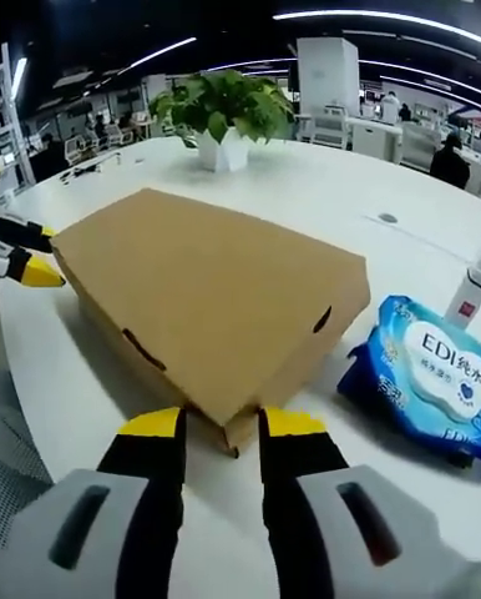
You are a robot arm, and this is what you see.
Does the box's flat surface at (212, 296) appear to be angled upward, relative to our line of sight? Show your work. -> Normal (right, down, forward): (-0.07, -0.70, -0.71)
Result: Yes
